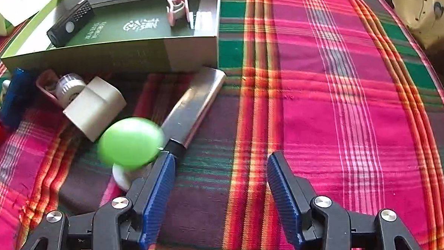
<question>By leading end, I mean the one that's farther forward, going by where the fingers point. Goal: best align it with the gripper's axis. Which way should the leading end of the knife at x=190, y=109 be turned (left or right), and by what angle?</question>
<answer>Turn it left by 23 degrees</answer>
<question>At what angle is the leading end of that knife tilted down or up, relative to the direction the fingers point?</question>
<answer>Up by 34 degrees</answer>
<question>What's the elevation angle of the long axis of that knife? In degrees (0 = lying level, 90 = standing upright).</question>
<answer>4 degrees</answer>
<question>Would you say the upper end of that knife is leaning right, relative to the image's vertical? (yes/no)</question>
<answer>Yes</answer>
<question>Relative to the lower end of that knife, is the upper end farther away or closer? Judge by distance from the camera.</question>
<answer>Farther away</answer>
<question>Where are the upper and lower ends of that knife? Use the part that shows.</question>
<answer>x=214, y=67 and x=167, y=152</answer>
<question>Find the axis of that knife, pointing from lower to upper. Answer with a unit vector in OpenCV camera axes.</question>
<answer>(0.33, -0.78, 0.54)</answer>
